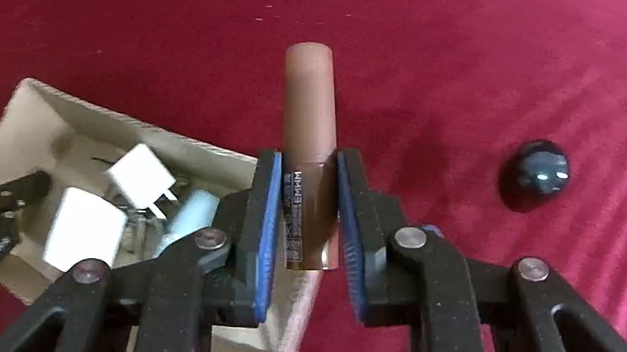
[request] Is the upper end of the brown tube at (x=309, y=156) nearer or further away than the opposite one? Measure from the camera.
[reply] Further away.
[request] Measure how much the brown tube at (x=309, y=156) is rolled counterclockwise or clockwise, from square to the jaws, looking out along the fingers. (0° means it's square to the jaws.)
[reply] 0 degrees.
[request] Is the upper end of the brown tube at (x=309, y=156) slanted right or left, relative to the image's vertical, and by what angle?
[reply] 0 degrees.
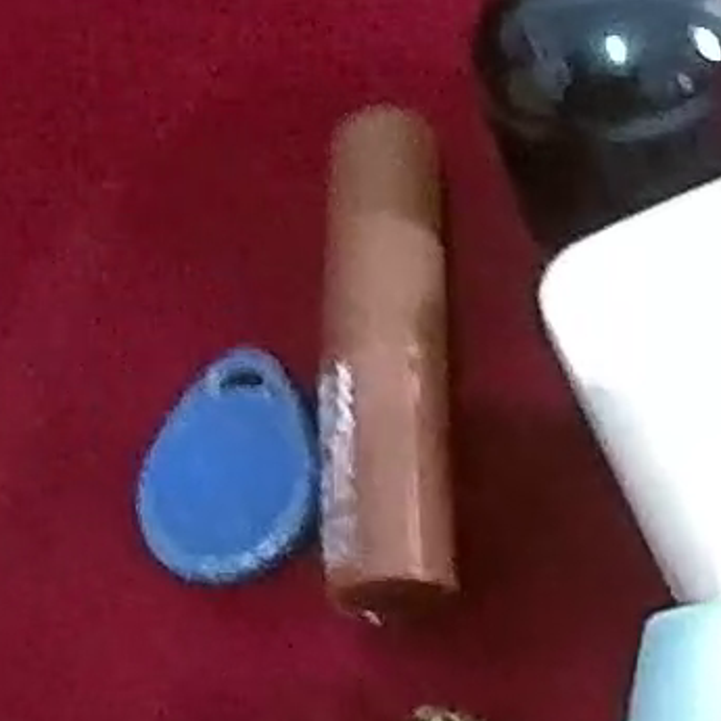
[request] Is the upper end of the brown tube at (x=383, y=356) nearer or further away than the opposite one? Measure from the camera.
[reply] Further away.
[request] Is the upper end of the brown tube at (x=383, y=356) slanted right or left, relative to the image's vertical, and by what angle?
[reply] 0 degrees.
